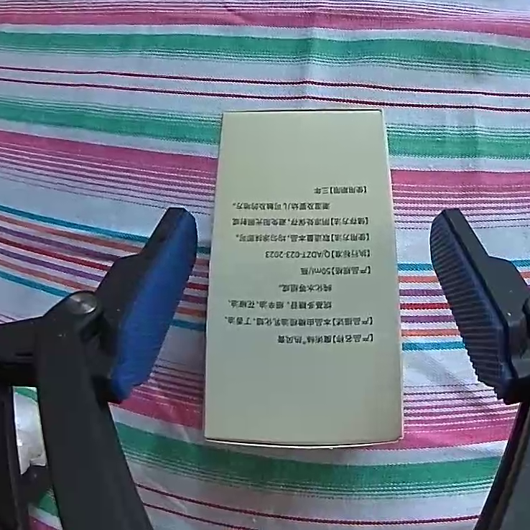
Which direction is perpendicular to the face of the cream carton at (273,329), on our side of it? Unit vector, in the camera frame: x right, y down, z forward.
(-0.12, -0.20, -0.97)

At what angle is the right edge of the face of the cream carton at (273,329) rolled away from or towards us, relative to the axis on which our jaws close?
1 degree towards us.

